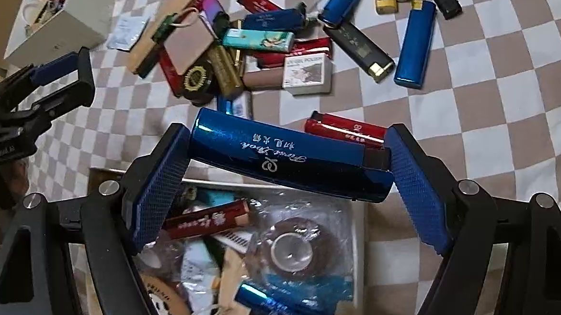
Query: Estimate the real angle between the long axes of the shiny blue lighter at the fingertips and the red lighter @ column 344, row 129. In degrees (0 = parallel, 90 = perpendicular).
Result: 23 degrees.
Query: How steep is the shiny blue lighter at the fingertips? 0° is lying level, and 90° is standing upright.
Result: 21 degrees.
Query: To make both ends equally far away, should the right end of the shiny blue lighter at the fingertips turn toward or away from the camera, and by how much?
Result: Turn it away from the camera by 4 degrees.
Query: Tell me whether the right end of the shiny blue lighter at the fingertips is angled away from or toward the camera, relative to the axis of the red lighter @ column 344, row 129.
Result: Away.
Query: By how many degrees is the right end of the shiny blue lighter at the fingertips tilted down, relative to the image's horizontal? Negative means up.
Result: 14
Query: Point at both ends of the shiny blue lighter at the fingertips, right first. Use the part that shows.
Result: column 393, row 181 and column 190, row 129
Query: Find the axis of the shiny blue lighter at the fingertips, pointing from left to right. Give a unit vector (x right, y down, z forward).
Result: x=0.96, y=0.26, z=-0.09
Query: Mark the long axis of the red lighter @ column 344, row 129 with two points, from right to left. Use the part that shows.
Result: column 385, row 137 and column 304, row 121
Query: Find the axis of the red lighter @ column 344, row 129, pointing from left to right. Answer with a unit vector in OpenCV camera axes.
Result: x=0.84, y=0.27, z=-0.48
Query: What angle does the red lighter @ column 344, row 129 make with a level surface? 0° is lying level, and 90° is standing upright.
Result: 2 degrees.
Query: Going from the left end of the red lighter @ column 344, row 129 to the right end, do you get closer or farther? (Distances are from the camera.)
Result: Closer.
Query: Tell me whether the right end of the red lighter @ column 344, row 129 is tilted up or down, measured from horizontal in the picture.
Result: Down.
